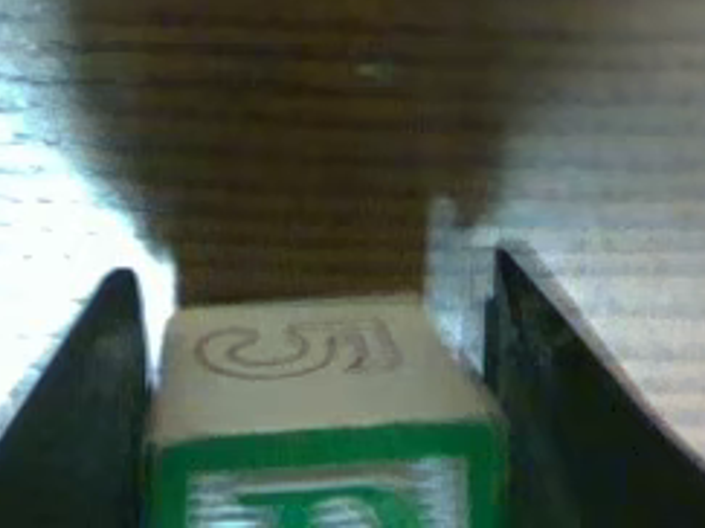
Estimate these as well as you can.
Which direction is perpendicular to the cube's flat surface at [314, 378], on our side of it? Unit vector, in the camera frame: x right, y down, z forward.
x=-0.01, y=-0.94, z=-0.35

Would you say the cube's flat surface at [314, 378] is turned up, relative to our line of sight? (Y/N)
Y

